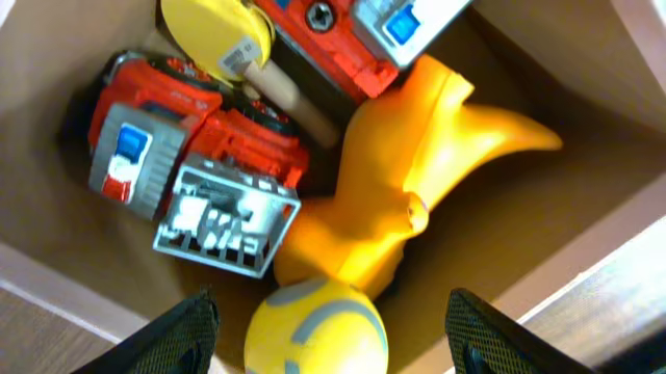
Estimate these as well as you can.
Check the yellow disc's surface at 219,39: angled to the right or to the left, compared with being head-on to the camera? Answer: To the left
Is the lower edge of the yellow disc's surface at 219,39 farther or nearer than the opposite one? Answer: Farther
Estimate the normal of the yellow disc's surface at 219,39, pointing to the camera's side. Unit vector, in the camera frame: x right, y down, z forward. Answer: x=-0.23, y=0.74, z=-0.63
